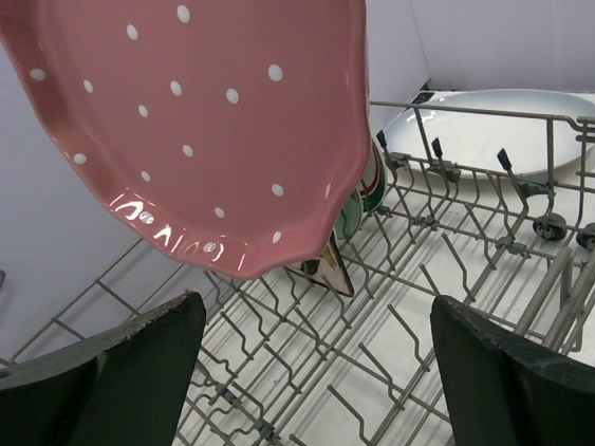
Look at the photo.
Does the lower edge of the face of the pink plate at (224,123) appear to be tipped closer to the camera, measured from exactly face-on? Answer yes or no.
no
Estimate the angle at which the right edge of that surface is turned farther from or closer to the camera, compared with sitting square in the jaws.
closer by 25 degrees
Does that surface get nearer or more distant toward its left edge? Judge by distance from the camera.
more distant
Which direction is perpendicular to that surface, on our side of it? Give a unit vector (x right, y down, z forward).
[-0.49, 0.45, -0.75]
